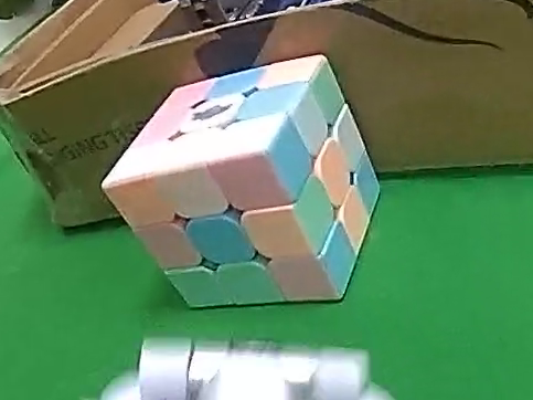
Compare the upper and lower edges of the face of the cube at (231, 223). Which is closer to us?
the upper edge

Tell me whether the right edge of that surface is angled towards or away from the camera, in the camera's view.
towards the camera

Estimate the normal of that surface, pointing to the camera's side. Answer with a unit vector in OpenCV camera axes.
x=-0.28, y=0.56, z=-0.78

